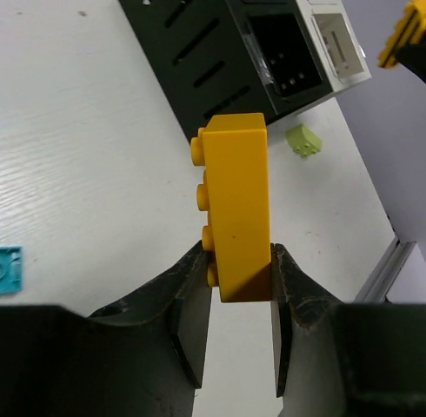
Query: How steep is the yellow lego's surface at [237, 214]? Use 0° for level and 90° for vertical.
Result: 53 deg
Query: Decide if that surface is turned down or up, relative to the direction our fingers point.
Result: Up
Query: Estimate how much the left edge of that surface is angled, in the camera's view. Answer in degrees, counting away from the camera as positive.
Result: 1
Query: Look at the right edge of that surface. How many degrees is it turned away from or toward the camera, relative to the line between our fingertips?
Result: Away by 2 deg
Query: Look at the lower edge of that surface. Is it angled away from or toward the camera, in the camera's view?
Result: Away
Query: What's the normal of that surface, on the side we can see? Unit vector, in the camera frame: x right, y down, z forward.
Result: [-0.09, 0.40, -0.91]
